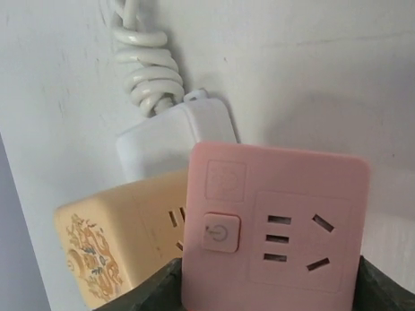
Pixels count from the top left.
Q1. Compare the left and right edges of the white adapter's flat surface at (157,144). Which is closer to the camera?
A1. right

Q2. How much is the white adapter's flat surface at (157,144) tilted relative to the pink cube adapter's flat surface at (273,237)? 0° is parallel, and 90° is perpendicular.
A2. 32°

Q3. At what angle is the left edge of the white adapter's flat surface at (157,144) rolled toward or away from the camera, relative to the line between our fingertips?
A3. away by 35°

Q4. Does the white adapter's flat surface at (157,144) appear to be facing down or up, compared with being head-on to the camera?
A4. down

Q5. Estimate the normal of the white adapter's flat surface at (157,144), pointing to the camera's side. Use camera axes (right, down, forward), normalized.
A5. (-0.70, 0.14, -0.70)

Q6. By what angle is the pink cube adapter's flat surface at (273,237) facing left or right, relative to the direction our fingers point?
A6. left by 7°

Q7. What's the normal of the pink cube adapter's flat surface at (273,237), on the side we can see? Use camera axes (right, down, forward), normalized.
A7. (-0.26, -0.03, -0.97)

